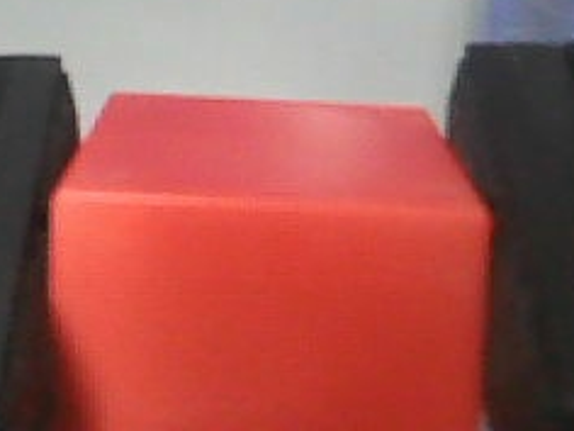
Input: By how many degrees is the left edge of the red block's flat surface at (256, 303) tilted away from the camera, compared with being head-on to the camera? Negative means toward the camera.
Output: -3
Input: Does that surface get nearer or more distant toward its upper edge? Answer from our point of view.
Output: nearer
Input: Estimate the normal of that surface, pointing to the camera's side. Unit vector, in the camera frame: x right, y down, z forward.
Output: [0.07, 0.40, -0.92]
